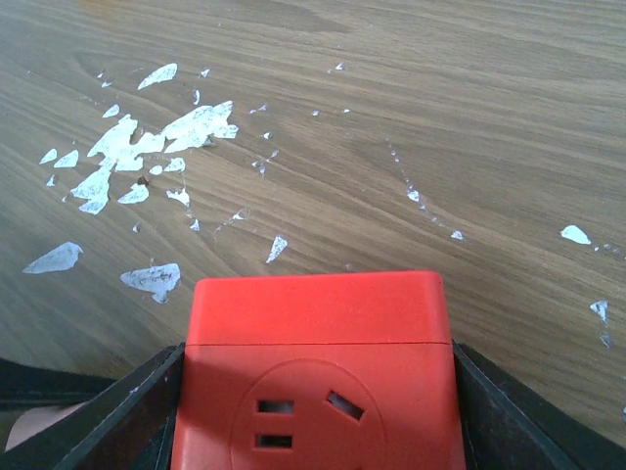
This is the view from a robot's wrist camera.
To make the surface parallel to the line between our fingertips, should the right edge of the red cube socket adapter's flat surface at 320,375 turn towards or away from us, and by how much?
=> Turn it 8 deg away from us
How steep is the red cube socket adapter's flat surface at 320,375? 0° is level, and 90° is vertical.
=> 8 deg
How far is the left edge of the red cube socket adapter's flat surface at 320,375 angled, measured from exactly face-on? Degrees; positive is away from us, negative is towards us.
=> 7
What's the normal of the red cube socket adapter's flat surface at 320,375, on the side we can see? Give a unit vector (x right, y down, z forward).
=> x=-0.15, y=-0.41, z=-0.90
